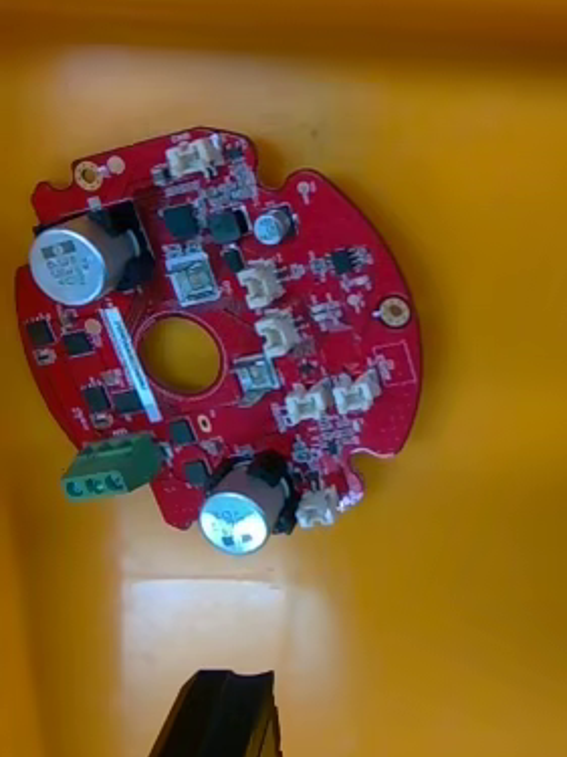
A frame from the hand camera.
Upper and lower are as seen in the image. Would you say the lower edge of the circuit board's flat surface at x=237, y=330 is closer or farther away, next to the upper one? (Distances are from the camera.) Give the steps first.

Normal (right, down, forward): x=-0.31, y=0.41, z=-0.86
Result: farther away

